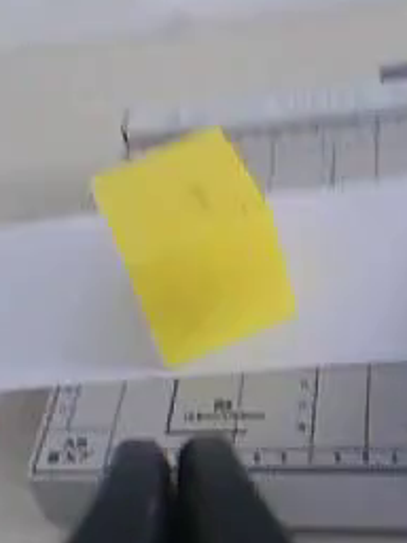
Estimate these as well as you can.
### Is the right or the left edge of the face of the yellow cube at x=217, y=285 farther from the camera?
The right edge.

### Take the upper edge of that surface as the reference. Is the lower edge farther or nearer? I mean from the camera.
Farther.

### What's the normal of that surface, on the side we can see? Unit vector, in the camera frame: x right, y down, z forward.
(0.33, 0.60, -0.73)

